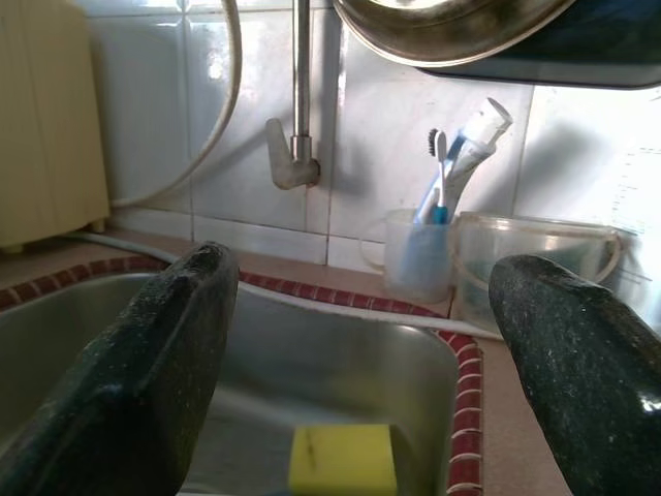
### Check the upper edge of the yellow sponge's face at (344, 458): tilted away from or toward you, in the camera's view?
Away

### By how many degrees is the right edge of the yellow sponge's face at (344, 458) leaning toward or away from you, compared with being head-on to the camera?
2 degrees toward

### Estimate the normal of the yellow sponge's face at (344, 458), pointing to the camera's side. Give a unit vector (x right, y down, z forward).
x=-0.05, y=-0.89, z=-0.46

